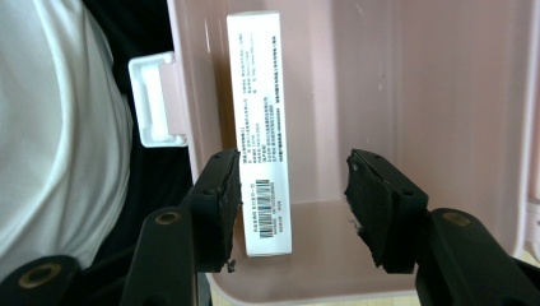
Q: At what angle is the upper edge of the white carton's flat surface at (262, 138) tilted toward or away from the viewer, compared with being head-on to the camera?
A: 7 deg toward
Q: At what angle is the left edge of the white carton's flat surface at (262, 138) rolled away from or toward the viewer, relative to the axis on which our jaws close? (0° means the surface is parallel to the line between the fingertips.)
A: 0 deg
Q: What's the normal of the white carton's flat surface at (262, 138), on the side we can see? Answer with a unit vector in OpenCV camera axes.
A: [0.02, 0.17, -0.99]
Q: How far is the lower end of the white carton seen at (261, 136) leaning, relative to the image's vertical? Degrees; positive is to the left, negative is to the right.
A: -5
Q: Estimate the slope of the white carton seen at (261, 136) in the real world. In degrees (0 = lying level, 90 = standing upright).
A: 1 deg
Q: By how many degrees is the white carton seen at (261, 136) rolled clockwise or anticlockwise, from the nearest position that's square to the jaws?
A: 5 deg anticlockwise
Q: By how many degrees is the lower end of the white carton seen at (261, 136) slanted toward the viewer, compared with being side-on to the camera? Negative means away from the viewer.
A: -7
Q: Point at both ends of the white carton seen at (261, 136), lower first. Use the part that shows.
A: (270, 255) and (250, 12)
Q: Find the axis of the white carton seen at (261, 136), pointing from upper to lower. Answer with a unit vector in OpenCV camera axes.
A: [0.08, 0.98, 0.17]
